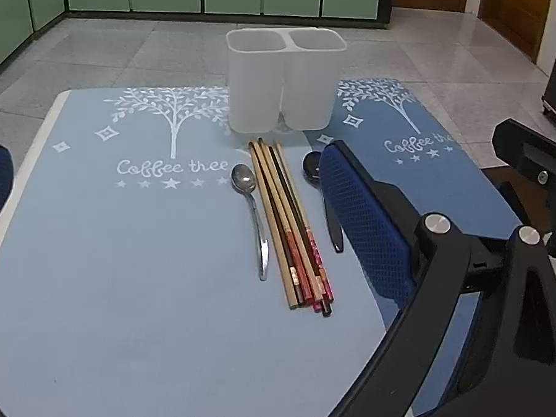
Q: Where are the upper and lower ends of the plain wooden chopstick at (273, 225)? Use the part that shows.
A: (250, 142) and (293, 307)
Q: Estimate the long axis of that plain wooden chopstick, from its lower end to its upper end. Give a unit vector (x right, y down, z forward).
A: x=-0.23, y=-0.74, z=0.64
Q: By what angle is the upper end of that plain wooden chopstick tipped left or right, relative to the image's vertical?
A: left by 14°
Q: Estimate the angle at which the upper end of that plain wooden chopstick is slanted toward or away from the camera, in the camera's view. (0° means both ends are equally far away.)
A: away from the camera by 40°
